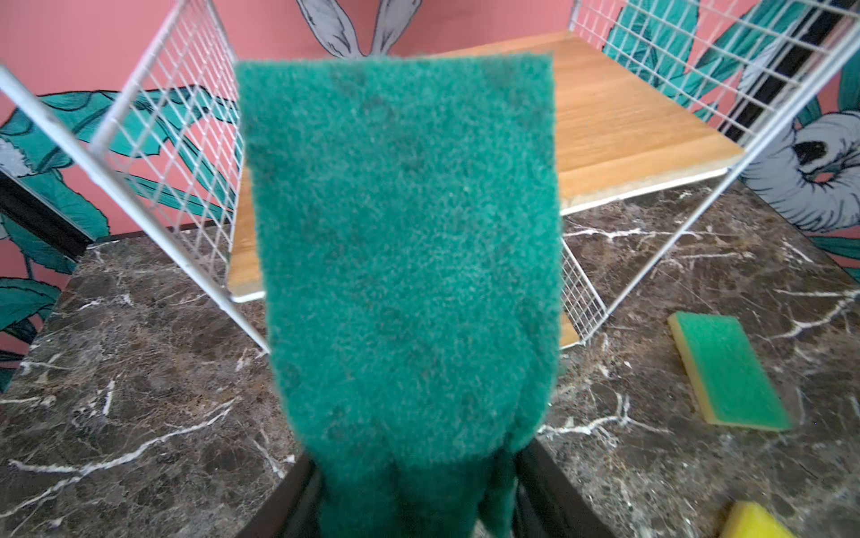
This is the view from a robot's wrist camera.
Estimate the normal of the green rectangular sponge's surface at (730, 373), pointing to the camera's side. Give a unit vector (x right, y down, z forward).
[-0.02, -0.57, -0.82]
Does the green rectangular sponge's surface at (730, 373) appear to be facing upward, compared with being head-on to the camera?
Yes
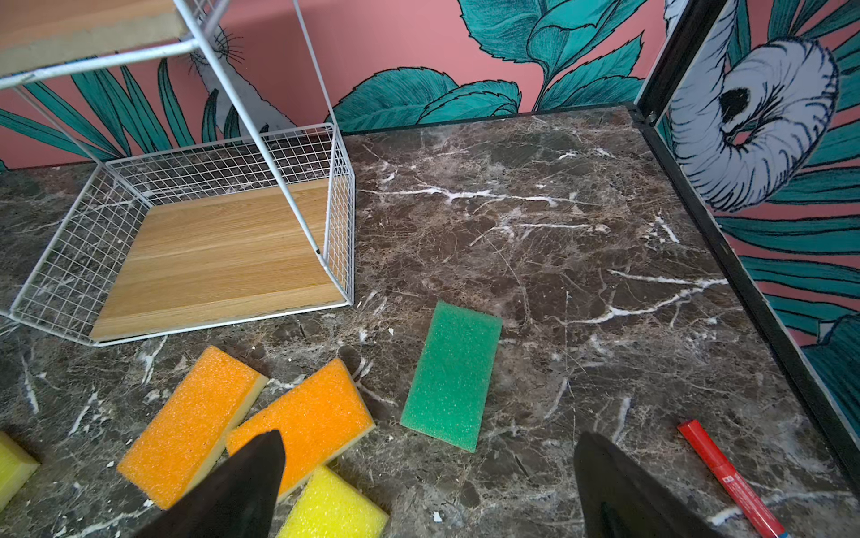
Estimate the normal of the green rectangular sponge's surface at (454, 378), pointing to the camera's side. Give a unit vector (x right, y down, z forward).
[-0.11, -0.51, -0.86]
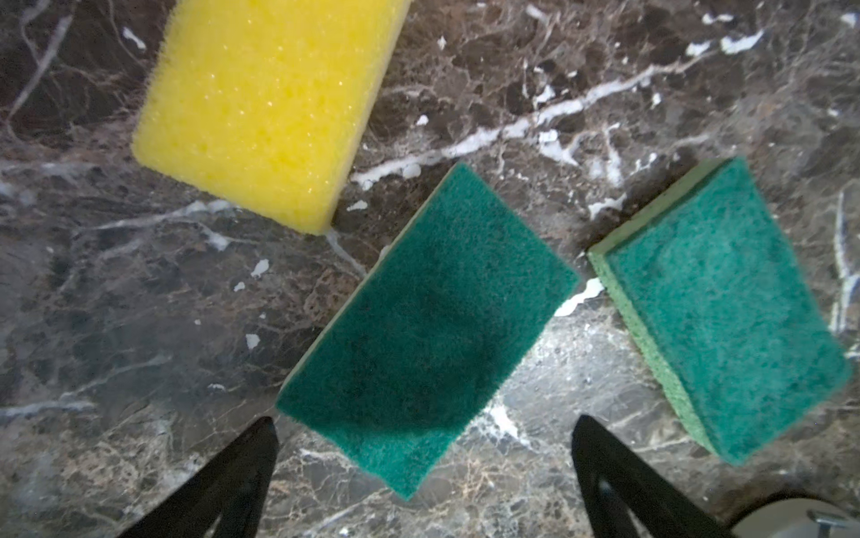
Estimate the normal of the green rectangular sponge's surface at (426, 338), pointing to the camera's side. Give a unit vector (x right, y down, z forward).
[0.14, 0.12, -0.98]
